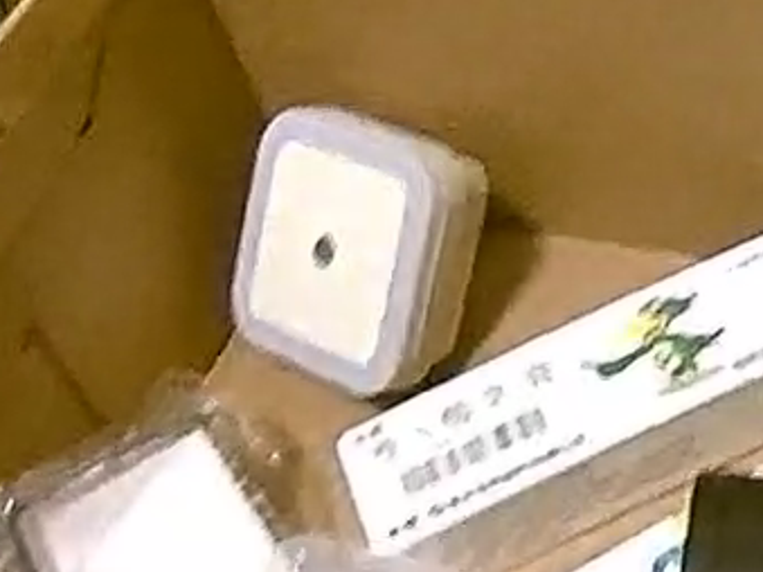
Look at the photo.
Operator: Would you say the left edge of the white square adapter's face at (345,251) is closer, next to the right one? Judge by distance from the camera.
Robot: no
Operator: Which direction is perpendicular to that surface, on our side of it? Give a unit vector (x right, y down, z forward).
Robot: (-0.66, 0.04, -0.75)
